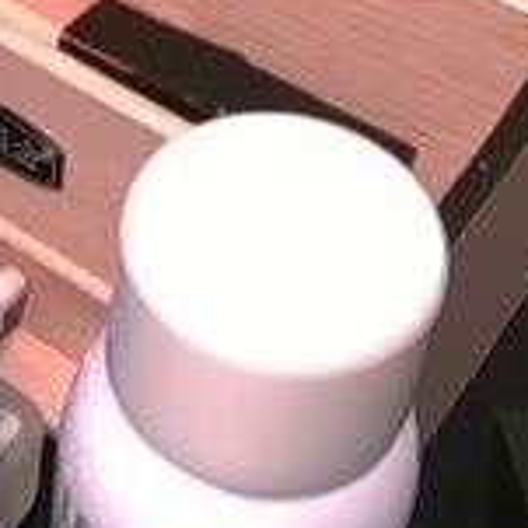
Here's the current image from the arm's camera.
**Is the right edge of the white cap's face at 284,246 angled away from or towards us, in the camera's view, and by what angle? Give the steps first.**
Normal (right, down, forward): x=0.14, y=-0.58, z=-0.80
Result: 11° away from us.

